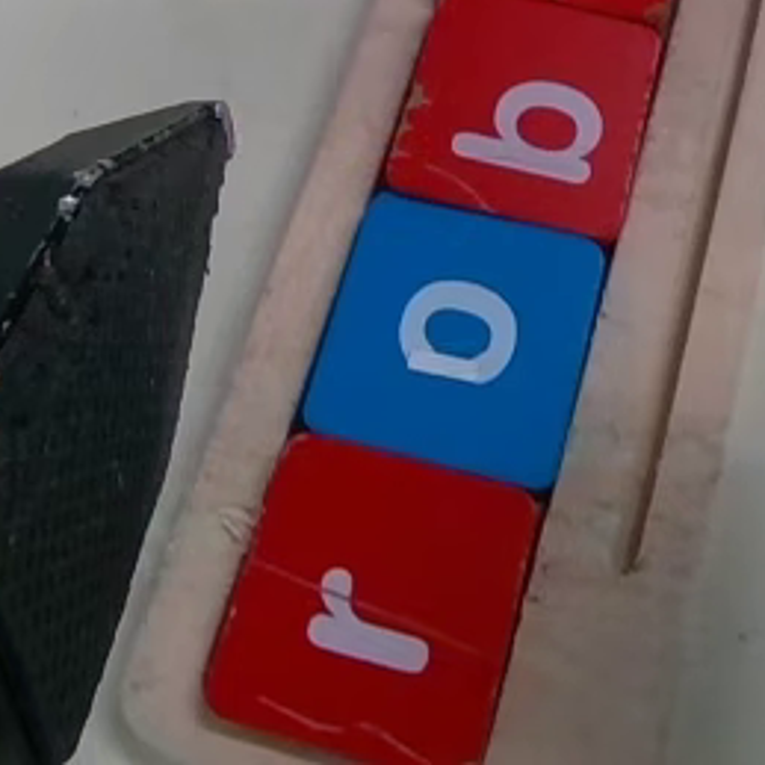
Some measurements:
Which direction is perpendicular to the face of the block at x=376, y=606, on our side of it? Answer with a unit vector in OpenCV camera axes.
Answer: (-0.10, -0.23, -0.97)
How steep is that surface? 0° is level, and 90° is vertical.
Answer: 2 degrees
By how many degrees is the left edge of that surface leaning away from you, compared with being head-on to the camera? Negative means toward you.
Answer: 6
